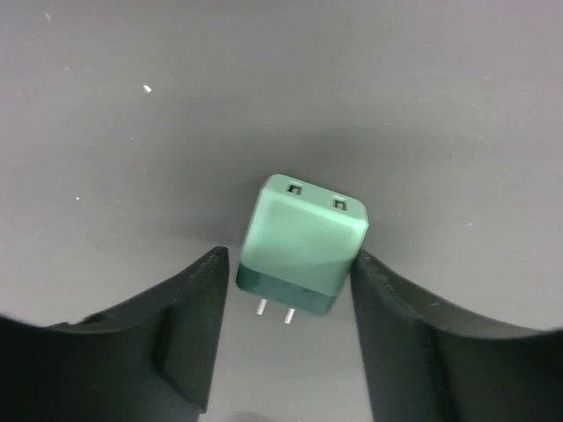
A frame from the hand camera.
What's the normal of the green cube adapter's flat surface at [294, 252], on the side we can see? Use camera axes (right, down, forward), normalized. x=-0.13, y=0.36, z=-0.92
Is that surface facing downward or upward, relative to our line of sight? Down.
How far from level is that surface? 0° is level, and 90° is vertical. 2°.
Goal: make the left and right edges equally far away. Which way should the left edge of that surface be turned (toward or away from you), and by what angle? Turn it 6° toward me.
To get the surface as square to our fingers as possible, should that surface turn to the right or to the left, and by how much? Turn it 7° right.
